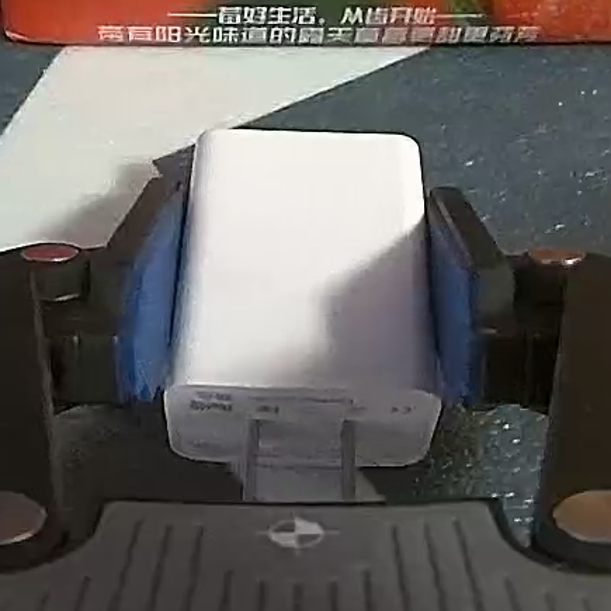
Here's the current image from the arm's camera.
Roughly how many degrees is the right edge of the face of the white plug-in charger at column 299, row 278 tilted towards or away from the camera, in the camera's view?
away from the camera by 3°

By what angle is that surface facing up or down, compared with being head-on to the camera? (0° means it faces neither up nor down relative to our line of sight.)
up by 32°

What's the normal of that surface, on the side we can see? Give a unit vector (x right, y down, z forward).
[0.06, -0.51, -0.86]

